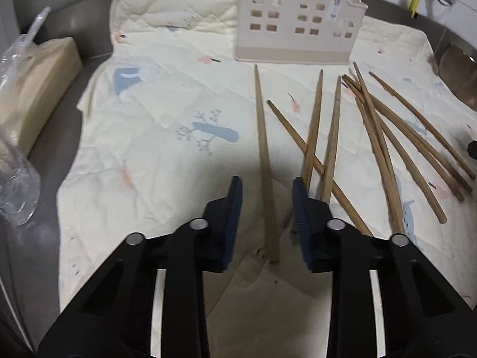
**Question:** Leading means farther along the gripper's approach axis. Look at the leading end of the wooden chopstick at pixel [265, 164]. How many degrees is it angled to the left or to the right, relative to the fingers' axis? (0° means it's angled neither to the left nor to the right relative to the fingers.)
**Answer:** 5° left

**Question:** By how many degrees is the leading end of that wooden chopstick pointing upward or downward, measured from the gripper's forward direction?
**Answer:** 31° up

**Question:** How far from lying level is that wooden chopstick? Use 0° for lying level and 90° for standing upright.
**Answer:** 0°

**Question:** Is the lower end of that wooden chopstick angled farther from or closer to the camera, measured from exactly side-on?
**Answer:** closer

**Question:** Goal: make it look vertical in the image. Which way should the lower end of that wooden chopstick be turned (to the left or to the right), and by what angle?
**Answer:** turn it 5° left

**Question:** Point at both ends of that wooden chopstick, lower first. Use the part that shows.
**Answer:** [274, 263] and [256, 65]

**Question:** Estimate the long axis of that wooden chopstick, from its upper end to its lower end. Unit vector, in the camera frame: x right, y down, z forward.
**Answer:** x=0.00, y=0.86, z=-0.50

